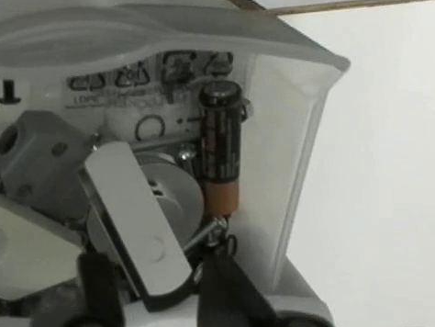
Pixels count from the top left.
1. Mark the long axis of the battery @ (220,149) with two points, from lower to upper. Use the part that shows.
(222,216) and (219,80)
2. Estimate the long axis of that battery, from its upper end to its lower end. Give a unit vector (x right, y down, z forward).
(0.03, 0.86, 0.51)
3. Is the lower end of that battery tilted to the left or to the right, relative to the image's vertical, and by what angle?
1° right
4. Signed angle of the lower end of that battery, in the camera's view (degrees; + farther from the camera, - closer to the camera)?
30
